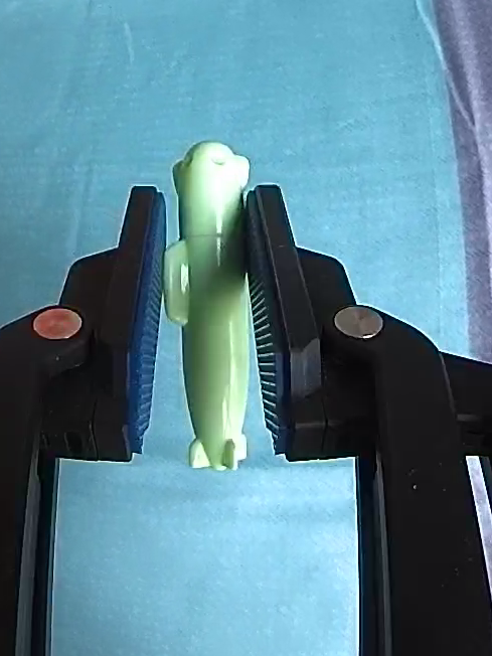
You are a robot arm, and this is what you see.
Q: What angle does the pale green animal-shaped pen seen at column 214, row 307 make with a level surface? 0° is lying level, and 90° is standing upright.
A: 22°
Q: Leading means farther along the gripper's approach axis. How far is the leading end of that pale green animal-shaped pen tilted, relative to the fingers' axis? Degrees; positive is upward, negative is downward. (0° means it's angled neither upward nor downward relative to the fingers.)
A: 62
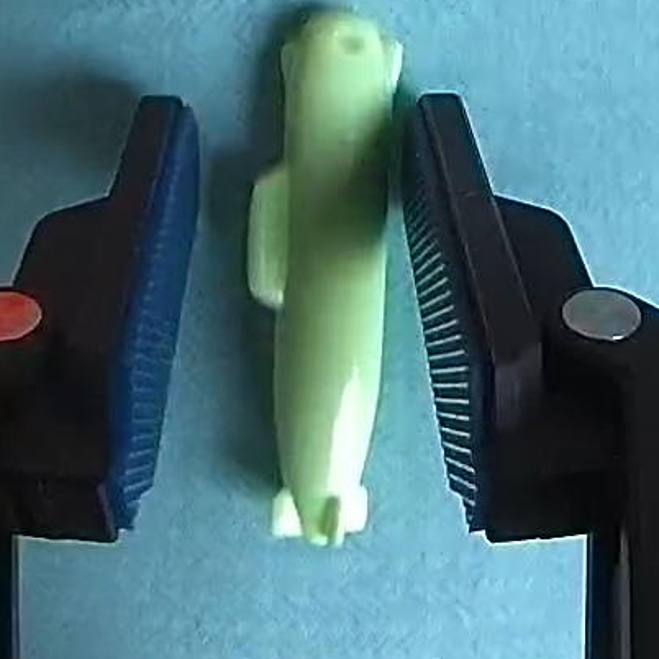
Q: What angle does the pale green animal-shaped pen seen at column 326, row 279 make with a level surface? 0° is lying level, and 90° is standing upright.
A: 1°
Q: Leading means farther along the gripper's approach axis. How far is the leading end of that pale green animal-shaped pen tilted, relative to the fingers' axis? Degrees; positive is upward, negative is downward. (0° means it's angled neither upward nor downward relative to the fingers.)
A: 56
